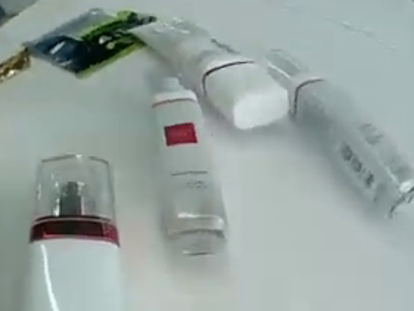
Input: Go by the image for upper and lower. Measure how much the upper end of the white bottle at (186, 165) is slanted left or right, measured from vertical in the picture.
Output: 10° left
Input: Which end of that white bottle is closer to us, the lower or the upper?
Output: the lower end
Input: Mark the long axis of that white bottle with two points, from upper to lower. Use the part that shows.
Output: (167, 78) and (198, 254)
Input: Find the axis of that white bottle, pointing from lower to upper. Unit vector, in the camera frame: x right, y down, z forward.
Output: (-0.14, -0.74, 0.66)
